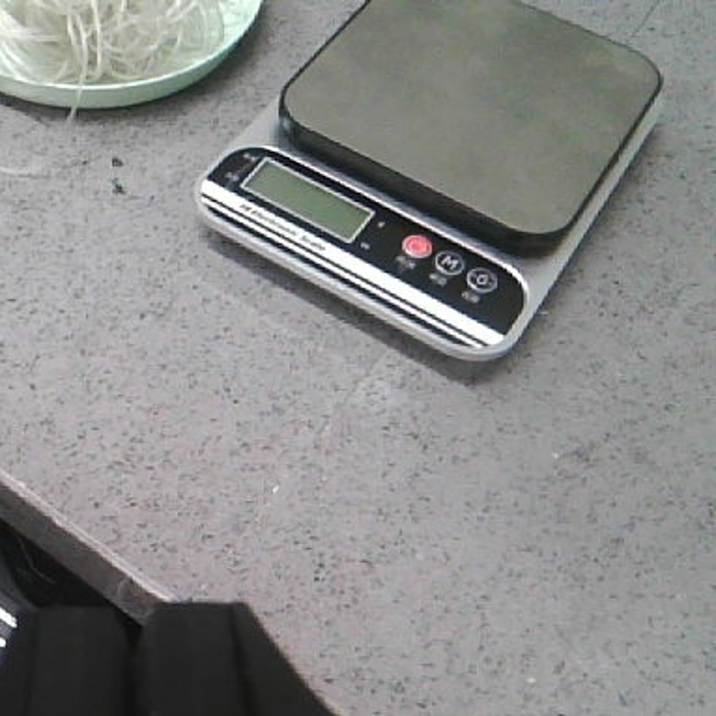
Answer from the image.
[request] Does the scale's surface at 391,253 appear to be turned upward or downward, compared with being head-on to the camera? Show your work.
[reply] Normal (right, down, forward): [0.19, -0.49, -0.85]
Result: Upward.
